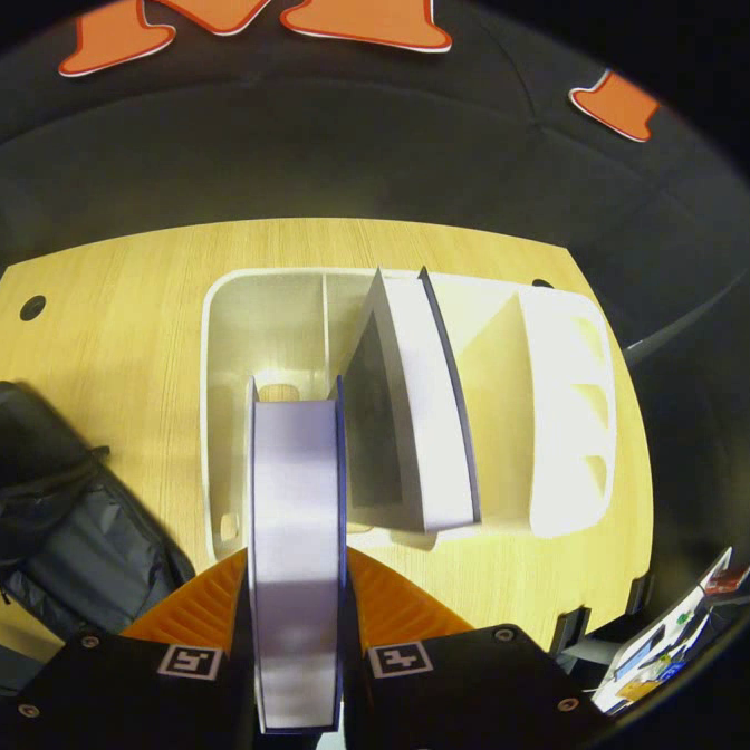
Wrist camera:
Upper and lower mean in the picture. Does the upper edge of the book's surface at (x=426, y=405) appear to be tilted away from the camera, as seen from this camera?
yes

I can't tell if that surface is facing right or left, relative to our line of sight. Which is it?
right

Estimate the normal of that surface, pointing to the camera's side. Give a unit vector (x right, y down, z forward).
(0.16, -0.46, -0.88)

